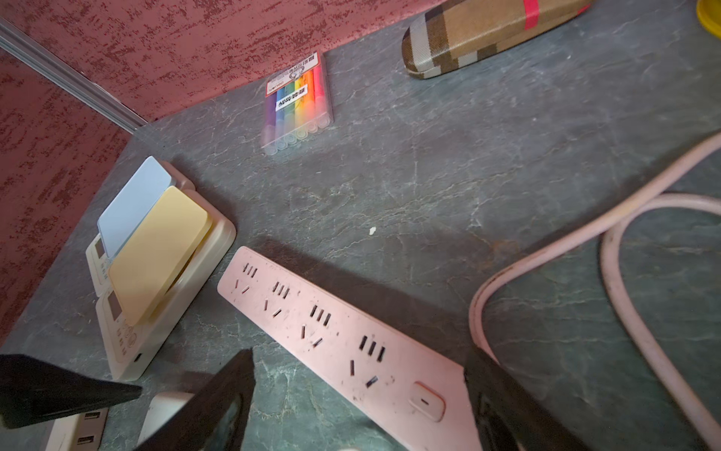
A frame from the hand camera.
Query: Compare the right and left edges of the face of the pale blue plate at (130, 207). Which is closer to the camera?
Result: the right edge
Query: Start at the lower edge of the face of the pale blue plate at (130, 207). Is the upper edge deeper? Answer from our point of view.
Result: yes
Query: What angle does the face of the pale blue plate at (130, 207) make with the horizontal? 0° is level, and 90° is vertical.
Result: 1°
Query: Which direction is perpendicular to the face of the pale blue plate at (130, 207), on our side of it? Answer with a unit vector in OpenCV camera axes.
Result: x=-0.39, y=-0.41, z=-0.82
